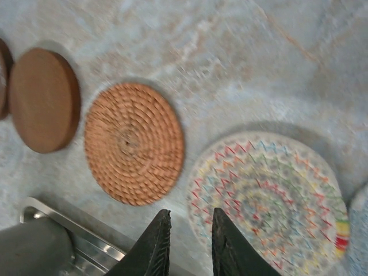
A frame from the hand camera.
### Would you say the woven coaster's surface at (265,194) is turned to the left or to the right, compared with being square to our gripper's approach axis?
to the left

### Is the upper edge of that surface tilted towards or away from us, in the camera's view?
towards us

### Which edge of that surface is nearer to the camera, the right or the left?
the right edge

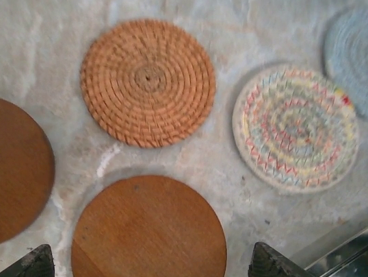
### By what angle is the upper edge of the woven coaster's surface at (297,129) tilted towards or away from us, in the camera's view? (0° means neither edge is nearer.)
away from us by 19°

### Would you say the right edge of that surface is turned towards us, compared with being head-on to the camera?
no

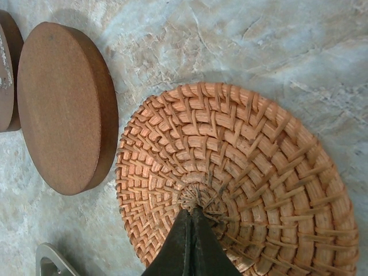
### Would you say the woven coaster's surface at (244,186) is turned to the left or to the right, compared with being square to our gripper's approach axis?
to the left

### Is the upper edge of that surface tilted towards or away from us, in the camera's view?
towards us

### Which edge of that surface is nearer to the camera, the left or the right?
the right edge

